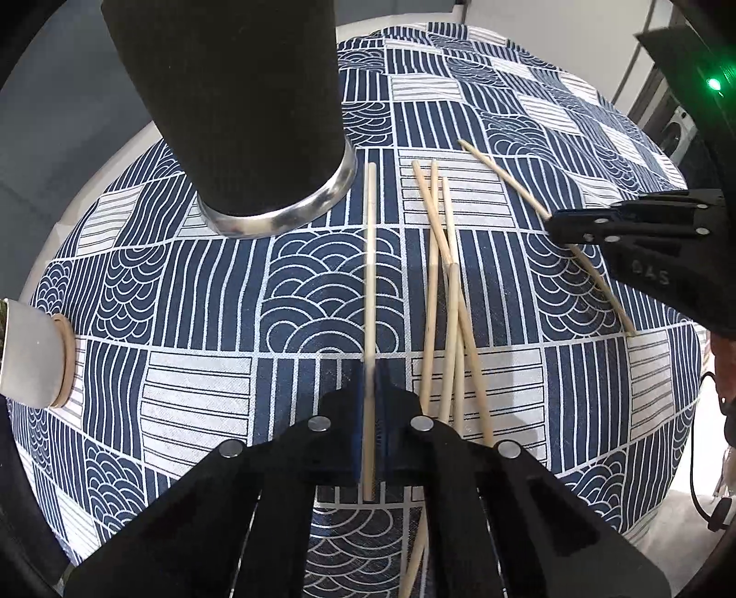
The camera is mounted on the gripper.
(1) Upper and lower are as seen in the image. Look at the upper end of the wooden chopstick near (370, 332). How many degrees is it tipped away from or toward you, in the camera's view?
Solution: away by 25°
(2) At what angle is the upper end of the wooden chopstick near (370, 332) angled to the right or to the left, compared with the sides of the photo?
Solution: 0°
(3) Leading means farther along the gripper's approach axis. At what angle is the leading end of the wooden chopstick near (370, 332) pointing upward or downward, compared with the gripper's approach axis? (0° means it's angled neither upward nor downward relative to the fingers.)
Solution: up by 51°
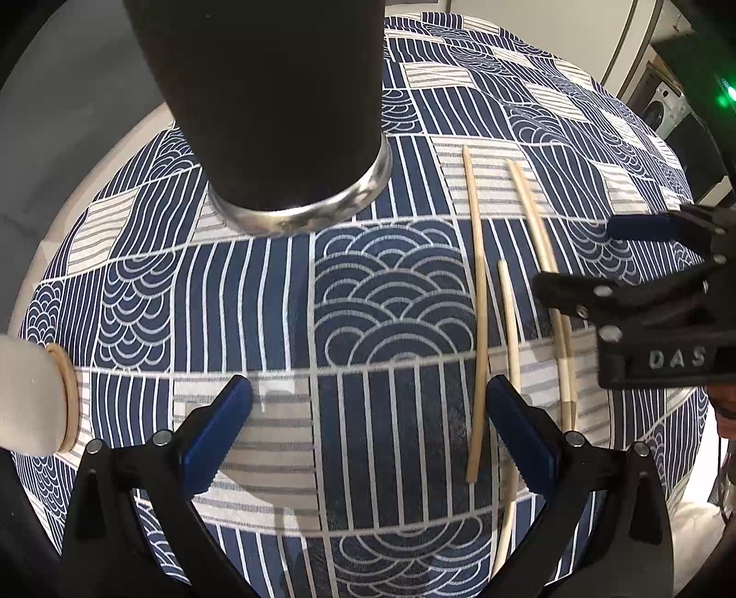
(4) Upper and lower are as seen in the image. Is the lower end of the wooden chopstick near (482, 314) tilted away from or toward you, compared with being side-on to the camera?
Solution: toward
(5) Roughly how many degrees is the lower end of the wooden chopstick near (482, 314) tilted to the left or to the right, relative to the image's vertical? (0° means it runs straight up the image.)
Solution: right by 1°
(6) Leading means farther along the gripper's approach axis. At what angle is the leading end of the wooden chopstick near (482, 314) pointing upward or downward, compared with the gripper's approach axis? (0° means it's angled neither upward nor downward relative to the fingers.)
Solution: up by 55°
